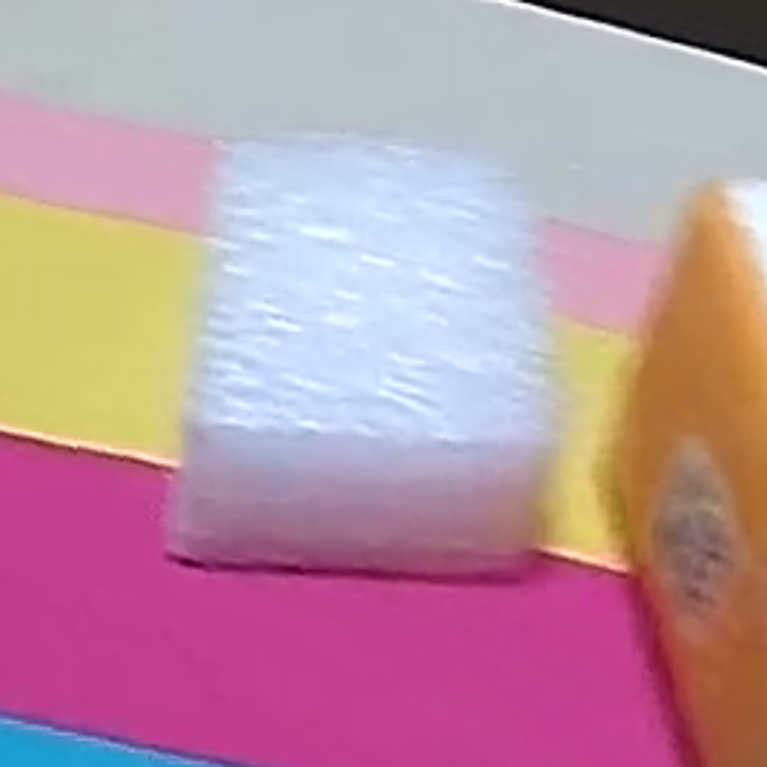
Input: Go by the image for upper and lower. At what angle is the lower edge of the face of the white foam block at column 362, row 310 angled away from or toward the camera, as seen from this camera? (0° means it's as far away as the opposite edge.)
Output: 47° toward.
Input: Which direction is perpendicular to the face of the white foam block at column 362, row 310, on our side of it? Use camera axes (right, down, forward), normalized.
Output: (0.09, -0.70, -0.71)
